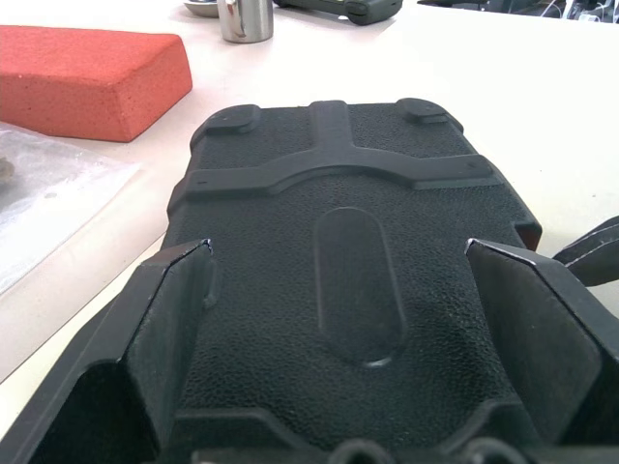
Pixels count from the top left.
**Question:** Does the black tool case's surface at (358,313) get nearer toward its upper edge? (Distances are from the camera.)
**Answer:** Nope

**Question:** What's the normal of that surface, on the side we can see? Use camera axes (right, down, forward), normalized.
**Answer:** [-0.04, -0.73, -0.68]

